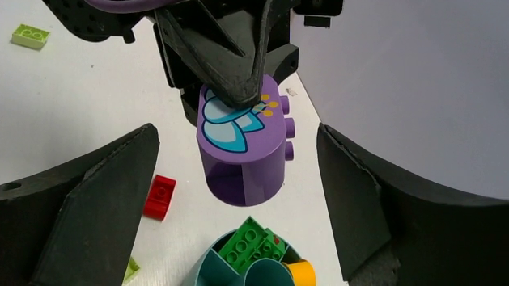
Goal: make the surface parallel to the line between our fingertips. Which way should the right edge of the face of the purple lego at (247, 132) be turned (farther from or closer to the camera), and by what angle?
turn it 3 degrees farther from the camera
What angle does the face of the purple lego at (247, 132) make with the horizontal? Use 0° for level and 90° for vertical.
27 degrees
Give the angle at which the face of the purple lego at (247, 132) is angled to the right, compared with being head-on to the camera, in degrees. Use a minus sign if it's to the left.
-4
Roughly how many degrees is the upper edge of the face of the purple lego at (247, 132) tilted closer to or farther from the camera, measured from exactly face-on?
41 degrees farther from the camera
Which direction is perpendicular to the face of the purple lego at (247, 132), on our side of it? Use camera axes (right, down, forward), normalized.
(-0.04, -0.63, -0.77)
